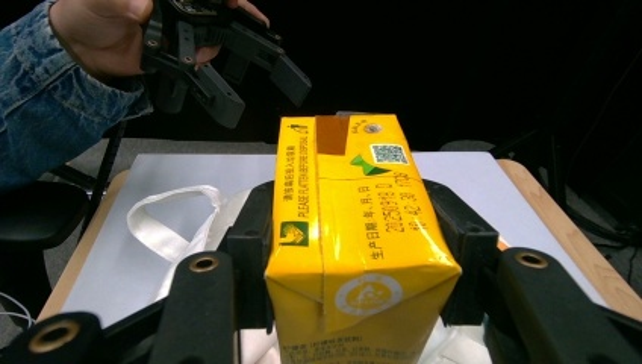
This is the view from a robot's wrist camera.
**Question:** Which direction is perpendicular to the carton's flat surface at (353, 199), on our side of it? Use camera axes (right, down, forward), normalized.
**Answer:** [0.00, -0.73, -0.69]

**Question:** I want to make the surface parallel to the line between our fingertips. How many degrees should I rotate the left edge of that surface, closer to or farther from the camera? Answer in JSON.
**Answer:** {"turn": "closer", "degrees": 1}

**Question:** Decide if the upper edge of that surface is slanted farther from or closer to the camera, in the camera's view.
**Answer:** Farther.

